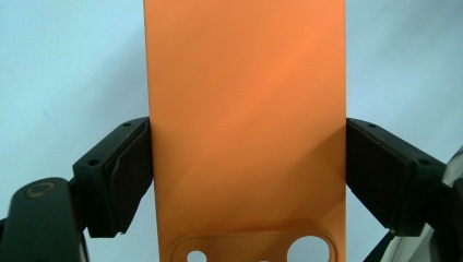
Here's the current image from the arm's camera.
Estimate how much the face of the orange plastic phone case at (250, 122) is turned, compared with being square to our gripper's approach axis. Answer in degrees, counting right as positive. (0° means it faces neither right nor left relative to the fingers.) 1
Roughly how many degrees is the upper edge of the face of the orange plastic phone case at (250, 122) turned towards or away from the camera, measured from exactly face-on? 2 degrees towards
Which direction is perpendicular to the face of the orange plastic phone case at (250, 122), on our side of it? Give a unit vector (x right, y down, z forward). (0.02, 0.07, -1.00)
